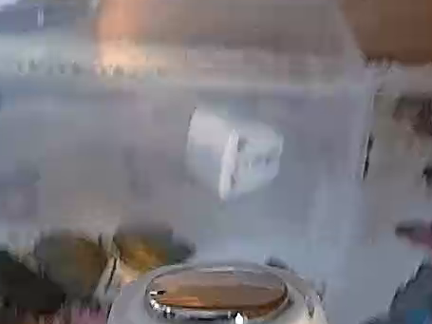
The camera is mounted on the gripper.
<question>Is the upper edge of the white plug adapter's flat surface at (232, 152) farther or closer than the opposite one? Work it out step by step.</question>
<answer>Normal (right, down, forward): [-0.13, 0.55, -0.82]
Result: closer</answer>
